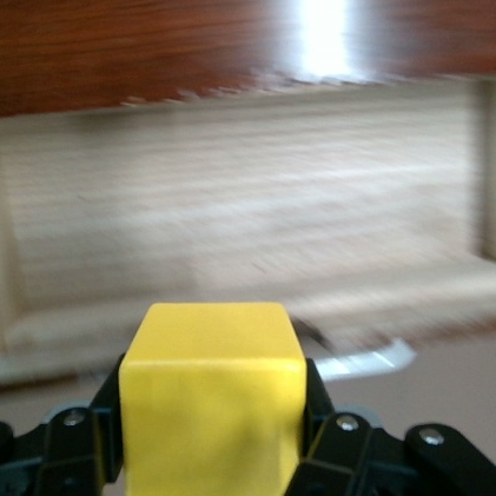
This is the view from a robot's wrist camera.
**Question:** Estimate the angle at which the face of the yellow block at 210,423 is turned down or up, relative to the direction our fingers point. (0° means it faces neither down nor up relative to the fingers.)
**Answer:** 0 degrees.

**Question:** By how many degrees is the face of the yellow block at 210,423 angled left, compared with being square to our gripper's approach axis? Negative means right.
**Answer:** -2

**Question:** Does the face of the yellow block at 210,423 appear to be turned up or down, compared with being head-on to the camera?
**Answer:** Down.

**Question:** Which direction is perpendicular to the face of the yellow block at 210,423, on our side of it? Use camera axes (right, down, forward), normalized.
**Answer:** [0.04, 0.19, -0.98]

